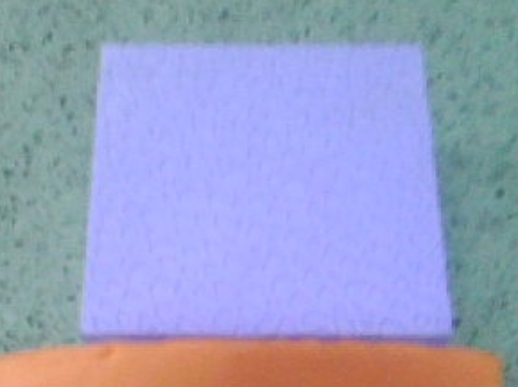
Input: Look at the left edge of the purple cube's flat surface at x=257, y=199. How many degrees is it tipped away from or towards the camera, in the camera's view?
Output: 0 deg
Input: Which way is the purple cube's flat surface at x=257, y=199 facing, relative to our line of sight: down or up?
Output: up
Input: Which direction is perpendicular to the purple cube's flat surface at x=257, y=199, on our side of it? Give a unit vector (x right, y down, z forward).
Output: (0.00, -0.58, -0.81)
